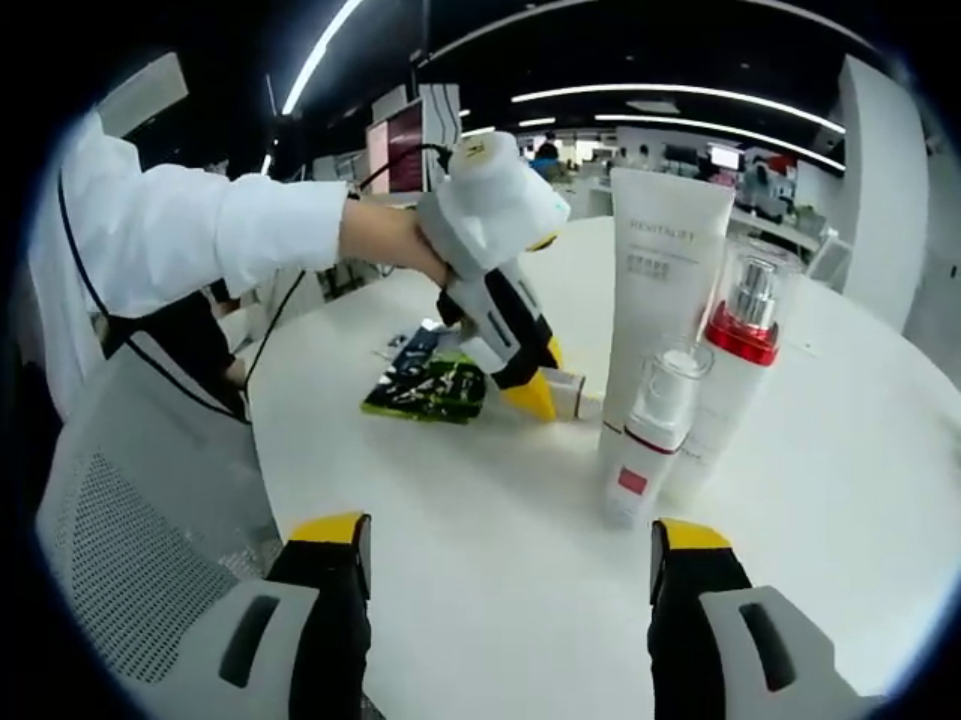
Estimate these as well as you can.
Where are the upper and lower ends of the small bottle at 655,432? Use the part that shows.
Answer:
685,339 and 615,520
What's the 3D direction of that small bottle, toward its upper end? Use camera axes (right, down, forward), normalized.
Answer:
[-0.04, -0.87, -0.50]
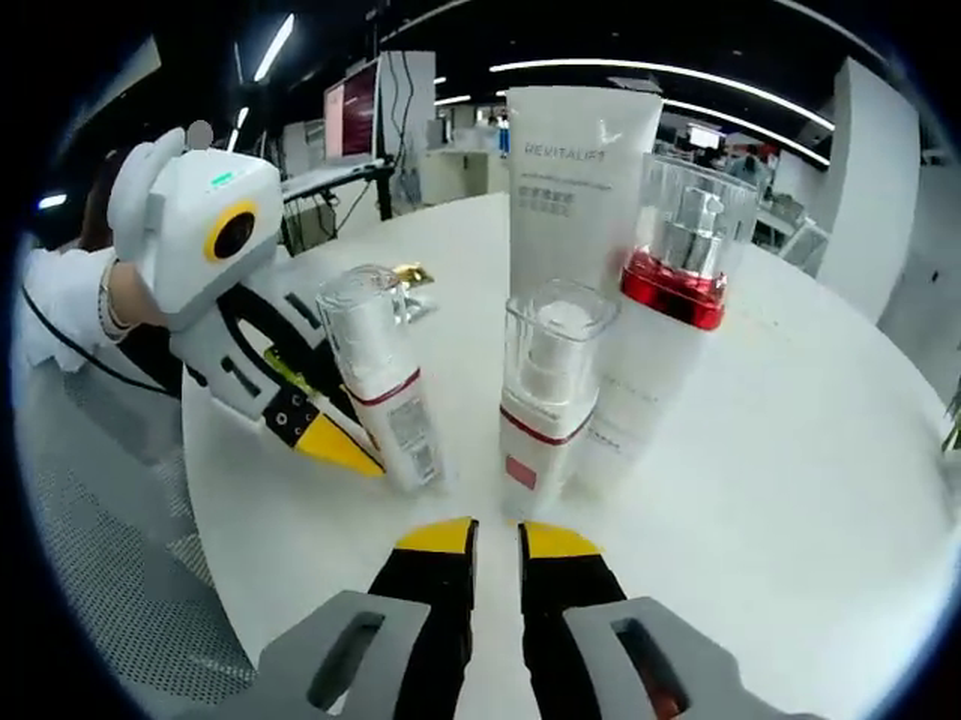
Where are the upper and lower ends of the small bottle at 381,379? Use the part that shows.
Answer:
348,270 and 425,486
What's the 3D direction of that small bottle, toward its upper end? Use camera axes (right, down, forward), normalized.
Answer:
[-0.09, -0.80, -0.59]
